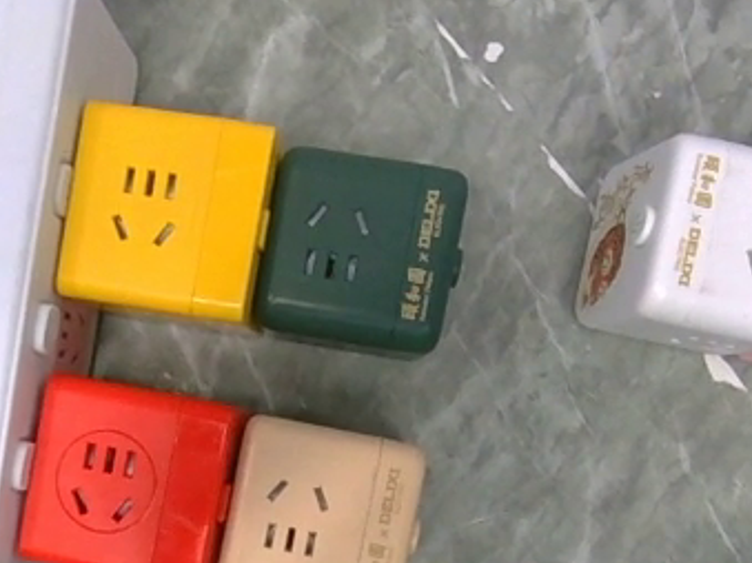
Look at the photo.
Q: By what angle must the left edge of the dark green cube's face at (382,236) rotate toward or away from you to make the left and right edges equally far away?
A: Turn it 3 degrees away from me.
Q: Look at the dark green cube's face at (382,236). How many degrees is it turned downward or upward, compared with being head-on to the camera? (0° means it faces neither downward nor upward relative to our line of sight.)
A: 10 degrees upward.
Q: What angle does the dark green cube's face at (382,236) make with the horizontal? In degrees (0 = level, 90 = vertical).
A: 4 degrees.
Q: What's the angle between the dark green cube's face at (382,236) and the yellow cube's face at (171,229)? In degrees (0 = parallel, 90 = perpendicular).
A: 1 degree.
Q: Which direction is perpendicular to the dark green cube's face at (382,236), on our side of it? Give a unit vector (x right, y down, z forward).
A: (0.05, -0.13, -0.99)
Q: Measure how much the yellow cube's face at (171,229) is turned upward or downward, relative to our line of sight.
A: 11 degrees upward.
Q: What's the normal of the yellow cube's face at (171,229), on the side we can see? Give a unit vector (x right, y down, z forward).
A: (0.03, -0.14, -0.99)
